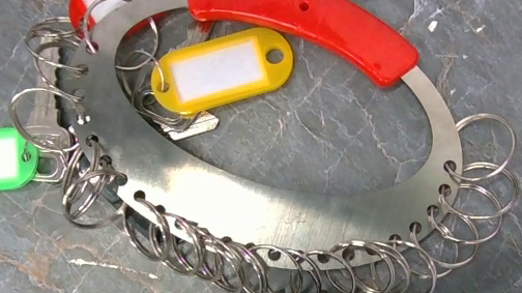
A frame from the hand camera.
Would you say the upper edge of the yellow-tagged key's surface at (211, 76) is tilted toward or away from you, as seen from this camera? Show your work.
Normal (right, down, forward): [-0.10, -0.21, -0.97]
Result: Away.

